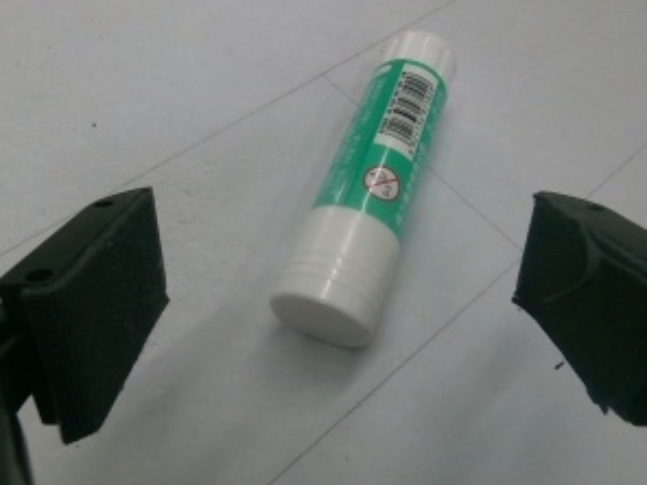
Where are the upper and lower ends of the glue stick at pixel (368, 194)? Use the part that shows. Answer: (423, 33) and (318, 338)
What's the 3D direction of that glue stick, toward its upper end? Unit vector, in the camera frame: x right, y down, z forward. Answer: [0.32, -0.84, 0.44]
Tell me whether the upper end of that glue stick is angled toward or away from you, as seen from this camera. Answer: away
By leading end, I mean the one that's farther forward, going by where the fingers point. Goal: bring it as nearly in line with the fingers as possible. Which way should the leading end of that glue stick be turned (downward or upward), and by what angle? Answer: turn it down by 48 deg
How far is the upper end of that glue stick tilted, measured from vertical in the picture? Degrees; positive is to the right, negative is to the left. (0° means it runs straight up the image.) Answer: 19
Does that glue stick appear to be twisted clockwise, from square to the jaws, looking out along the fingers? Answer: yes
